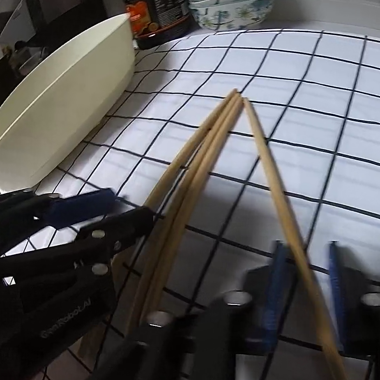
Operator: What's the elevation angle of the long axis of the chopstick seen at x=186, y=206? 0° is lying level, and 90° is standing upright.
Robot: 0 degrees.
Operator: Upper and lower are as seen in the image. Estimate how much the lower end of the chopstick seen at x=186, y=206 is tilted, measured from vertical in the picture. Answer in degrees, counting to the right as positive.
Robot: -22
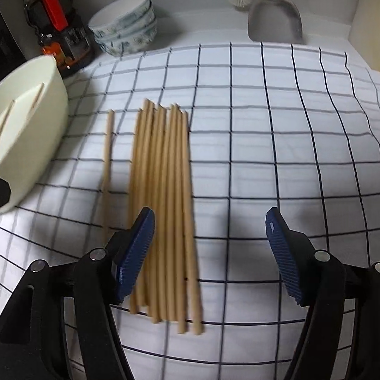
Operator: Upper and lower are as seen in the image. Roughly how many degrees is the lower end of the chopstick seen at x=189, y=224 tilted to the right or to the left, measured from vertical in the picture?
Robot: 4 degrees right.
